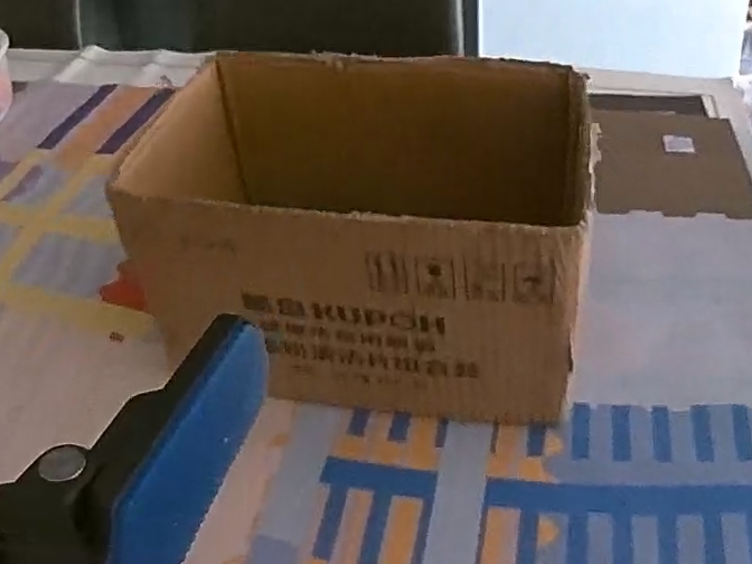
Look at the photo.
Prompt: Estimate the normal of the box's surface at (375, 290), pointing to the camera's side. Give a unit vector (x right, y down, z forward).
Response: (-0.23, 0.72, -0.66)

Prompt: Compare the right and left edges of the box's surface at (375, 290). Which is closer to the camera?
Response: The right edge

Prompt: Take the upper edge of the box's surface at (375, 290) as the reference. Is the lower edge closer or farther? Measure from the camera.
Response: Farther

